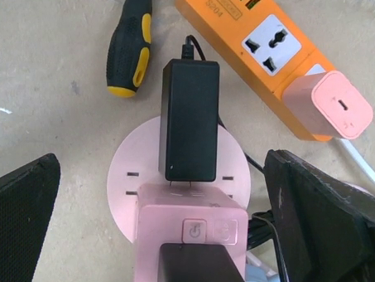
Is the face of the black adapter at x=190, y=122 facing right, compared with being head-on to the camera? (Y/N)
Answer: Y
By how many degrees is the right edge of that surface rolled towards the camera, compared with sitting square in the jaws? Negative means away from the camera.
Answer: -7
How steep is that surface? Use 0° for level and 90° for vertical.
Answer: 0 degrees
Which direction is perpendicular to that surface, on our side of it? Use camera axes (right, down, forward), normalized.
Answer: [0.13, 0.05, -0.99]
